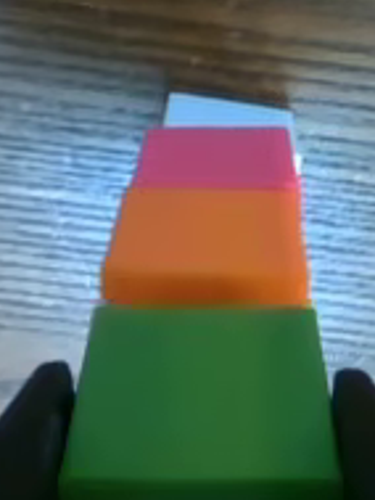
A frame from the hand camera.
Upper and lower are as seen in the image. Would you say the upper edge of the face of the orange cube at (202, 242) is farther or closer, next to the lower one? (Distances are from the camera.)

Farther.

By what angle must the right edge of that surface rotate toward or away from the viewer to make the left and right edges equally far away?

Turn it toward the viewer by 1 deg.

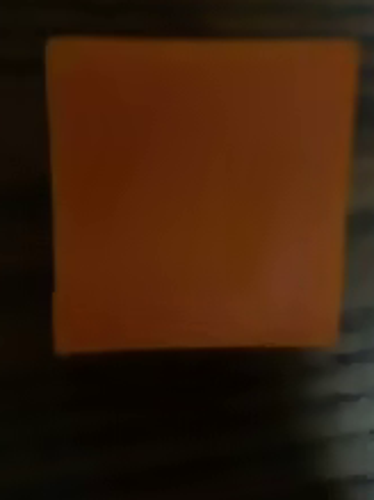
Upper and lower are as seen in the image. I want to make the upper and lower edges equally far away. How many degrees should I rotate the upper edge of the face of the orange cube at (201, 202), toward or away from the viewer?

Turn it away from the viewer by 1 deg.

